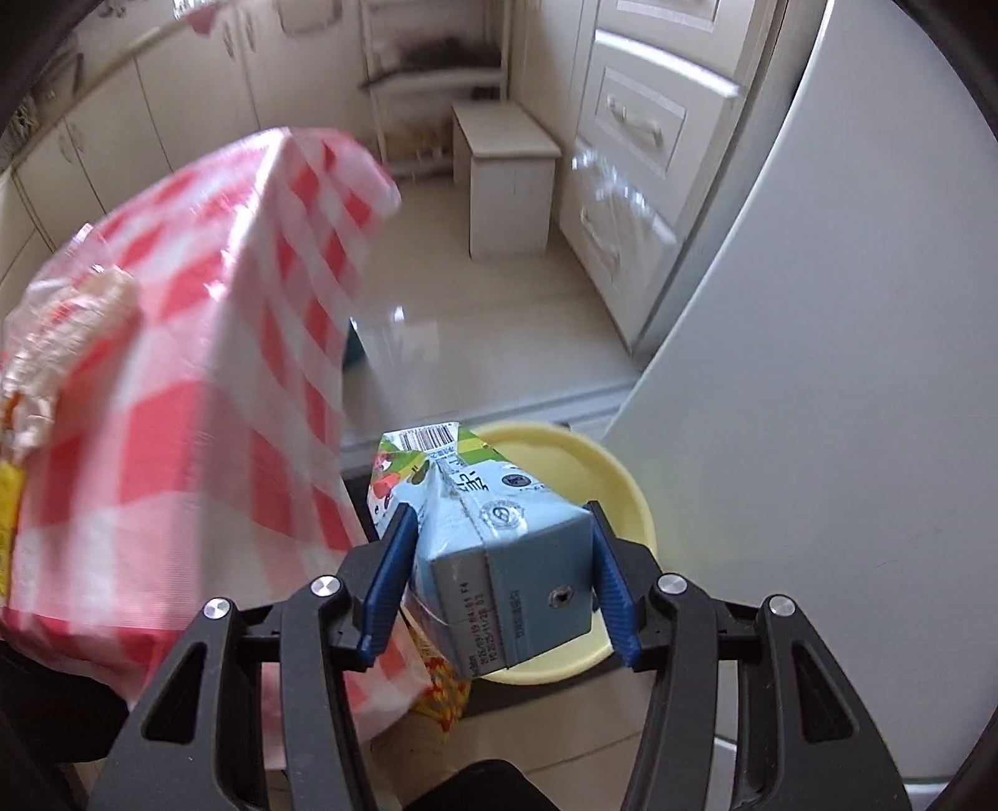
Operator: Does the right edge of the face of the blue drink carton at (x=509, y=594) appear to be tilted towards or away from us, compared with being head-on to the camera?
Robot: away
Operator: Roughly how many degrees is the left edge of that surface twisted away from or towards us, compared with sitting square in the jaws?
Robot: 14° towards
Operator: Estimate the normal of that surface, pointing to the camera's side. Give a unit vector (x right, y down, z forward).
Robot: x=0.24, y=0.04, z=-0.97
